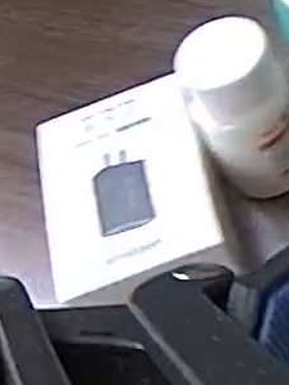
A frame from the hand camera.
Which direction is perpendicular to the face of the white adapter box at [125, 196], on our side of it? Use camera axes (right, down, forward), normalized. x=-0.39, y=-0.54, z=-0.74
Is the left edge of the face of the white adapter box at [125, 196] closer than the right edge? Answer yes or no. no
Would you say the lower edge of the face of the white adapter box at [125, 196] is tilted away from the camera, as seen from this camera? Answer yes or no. no
